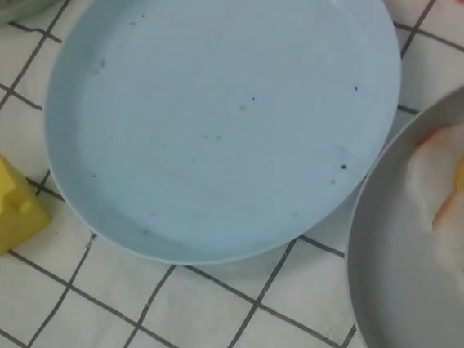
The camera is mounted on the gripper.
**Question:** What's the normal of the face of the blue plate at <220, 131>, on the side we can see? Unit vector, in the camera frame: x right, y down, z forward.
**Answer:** (-0.22, -0.40, -0.89)

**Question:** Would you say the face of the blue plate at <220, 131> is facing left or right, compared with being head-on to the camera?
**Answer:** left

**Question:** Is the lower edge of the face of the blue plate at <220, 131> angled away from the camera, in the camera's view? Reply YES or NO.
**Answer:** NO

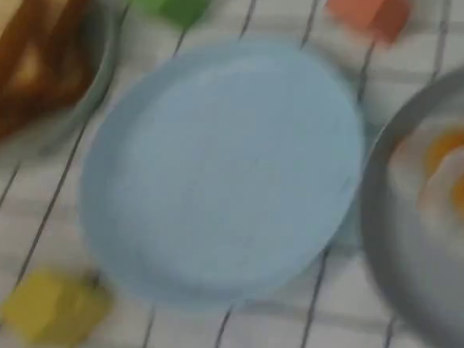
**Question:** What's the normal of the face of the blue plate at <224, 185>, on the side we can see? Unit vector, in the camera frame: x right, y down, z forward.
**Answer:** (-0.50, -0.33, -0.80)

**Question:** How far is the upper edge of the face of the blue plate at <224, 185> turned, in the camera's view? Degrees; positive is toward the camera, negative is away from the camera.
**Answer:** -22

